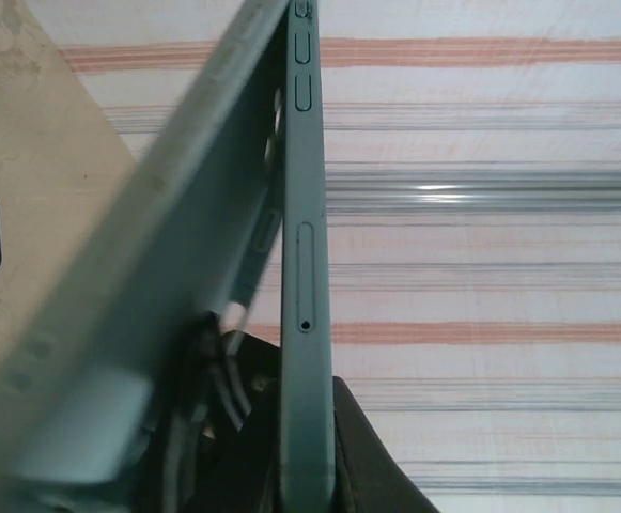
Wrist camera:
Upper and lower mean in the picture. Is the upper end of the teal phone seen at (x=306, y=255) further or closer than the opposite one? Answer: further
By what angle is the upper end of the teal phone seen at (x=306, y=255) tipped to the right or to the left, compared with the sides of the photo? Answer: 1° to the left
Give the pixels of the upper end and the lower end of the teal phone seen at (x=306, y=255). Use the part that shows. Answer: (x=303, y=0) and (x=308, y=512)
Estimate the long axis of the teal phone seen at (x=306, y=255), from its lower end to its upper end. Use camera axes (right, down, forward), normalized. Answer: [-0.01, -0.90, 0.44]
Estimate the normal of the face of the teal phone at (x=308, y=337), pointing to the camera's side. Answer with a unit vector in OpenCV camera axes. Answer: [0.02, -0.44, -0.90]
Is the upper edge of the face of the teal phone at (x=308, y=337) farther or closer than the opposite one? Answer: farther
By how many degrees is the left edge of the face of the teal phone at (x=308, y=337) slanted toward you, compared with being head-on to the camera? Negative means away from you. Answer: 1
